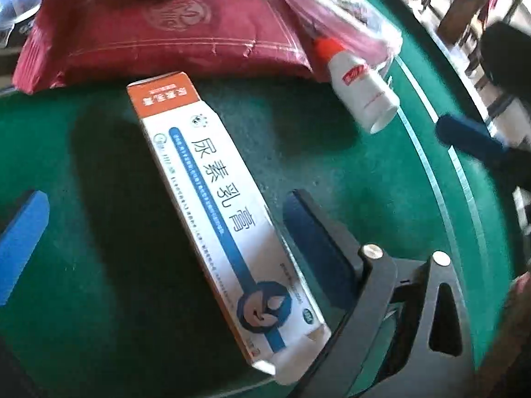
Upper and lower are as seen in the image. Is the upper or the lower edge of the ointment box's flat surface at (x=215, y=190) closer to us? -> The lower edge
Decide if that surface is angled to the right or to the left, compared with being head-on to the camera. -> To the right
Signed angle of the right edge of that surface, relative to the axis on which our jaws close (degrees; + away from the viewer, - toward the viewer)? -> -1
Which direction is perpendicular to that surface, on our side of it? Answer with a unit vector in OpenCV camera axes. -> (0.30, -0.31, -0.90)
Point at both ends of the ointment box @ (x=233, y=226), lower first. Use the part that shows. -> (x=309, y=375) and (x=153, y=72)
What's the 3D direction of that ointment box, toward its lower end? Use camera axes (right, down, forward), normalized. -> (0.50, 0.85, -0.15)
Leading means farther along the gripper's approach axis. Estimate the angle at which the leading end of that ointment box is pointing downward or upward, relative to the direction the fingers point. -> Upward by 37°
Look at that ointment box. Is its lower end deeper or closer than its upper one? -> Closer
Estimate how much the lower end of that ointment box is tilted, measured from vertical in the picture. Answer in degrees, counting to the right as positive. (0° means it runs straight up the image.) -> 27
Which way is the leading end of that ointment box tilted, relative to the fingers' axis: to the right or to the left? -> To the left
